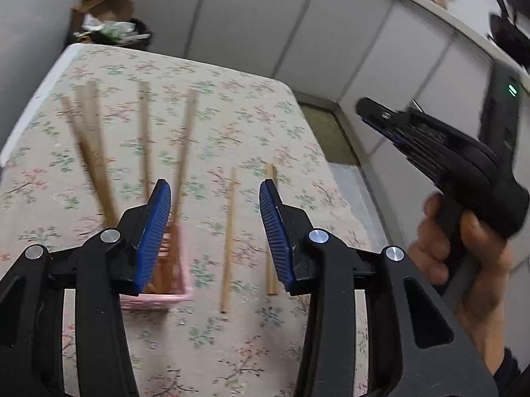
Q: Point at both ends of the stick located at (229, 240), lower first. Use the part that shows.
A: (223, 312) and (233, 167)
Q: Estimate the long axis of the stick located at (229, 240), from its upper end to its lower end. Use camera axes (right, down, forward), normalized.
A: x=0.04, y=0.82, z=-0.57
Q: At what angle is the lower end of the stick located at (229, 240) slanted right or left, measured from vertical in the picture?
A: left by 4°
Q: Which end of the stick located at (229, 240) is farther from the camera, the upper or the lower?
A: upper
